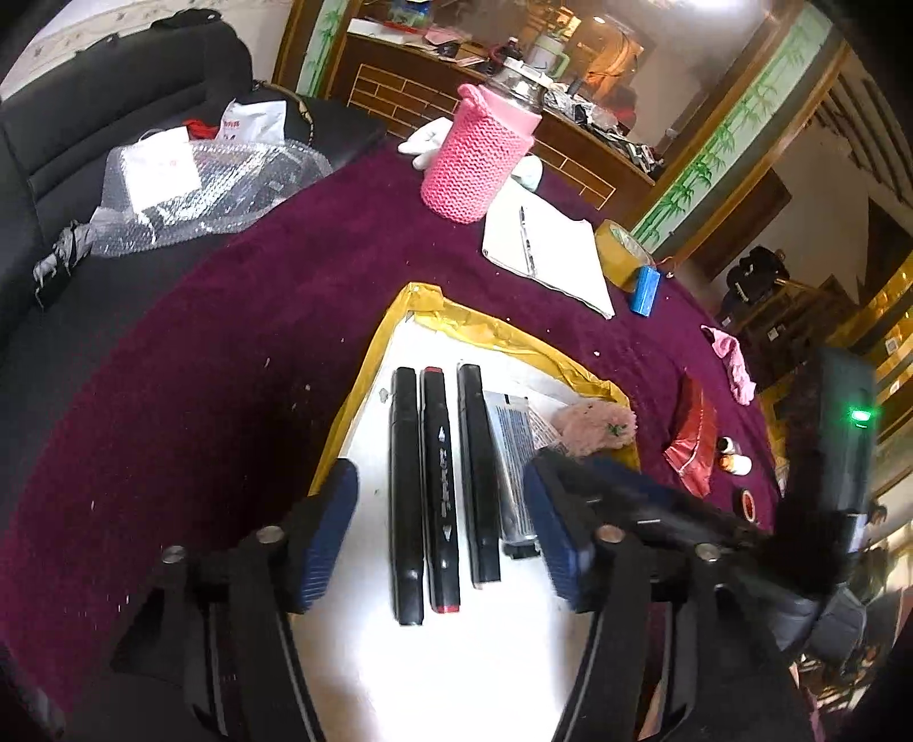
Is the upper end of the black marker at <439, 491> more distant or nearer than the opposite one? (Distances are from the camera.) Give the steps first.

Ends: upper <433, 367>; lower <445, 612>
Axis, lower to upper (right, down, forward): (-0.07, -0.86, 0.50)
Result: more distant

